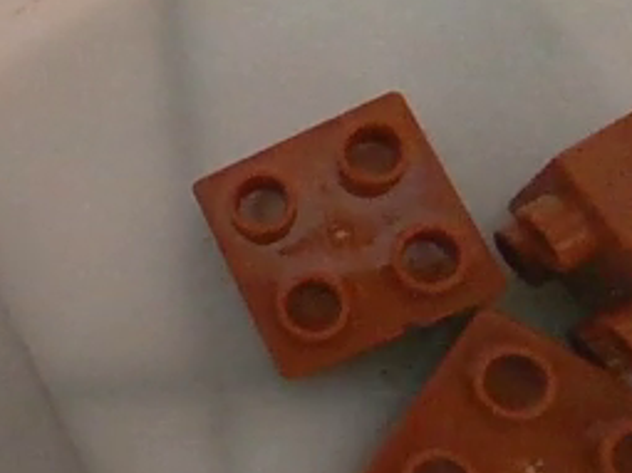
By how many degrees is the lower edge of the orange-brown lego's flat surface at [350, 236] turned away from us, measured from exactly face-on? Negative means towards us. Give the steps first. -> Normal (right, down, forward): [0.00, -0.10, -1.00]
Result: -6
